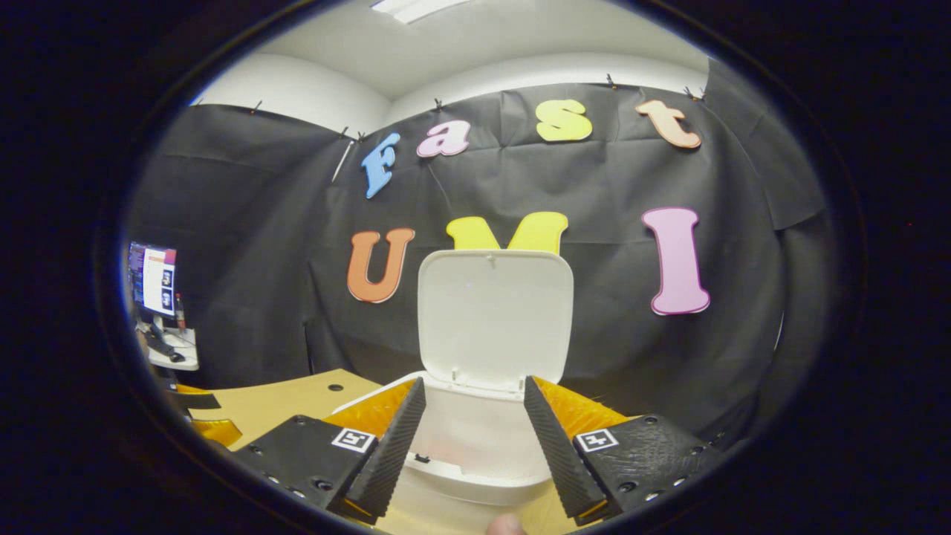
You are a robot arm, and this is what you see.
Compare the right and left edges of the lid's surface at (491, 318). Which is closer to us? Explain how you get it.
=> Normal (right, down, forward): x=-0.30, y=-0.03, z=-0.95
Result: right
